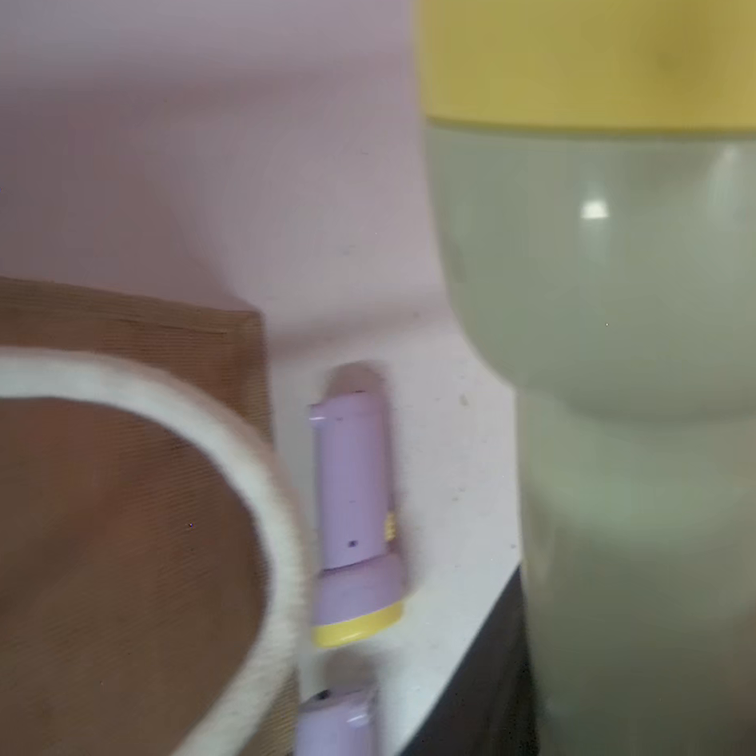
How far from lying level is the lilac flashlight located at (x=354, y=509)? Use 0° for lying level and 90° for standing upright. 3°
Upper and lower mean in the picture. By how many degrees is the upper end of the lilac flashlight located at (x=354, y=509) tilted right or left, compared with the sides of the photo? left by 3°
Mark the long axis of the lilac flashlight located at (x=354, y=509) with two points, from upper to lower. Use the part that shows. (x=349, y=393) and (x=360, y=639)
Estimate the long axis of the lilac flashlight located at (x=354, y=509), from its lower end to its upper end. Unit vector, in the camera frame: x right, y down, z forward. [-0.09, -0.98, 0.18]
